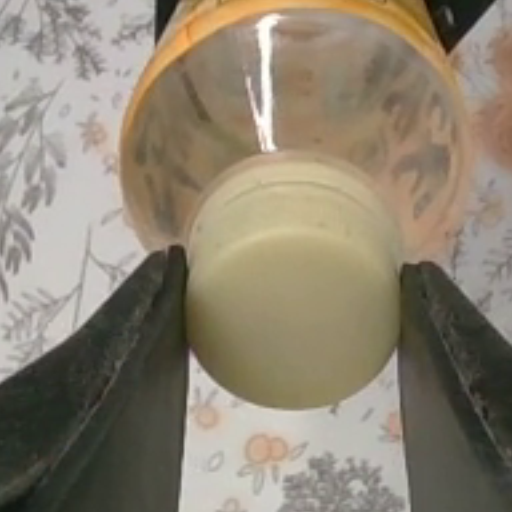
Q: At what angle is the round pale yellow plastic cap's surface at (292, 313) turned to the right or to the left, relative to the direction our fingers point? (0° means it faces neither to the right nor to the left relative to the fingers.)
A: right by 2 deg
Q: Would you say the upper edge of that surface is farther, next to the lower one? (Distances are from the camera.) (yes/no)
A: no
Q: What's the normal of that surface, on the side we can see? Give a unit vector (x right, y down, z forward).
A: [-0.02, 0.45, -0.89]
